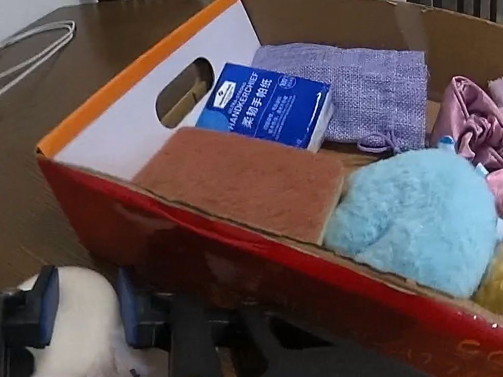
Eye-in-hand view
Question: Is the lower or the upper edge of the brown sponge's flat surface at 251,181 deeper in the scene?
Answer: Upper

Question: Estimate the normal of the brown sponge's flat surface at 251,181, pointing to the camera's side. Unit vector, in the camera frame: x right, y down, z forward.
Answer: (-0.06, -0.69, -0.72)

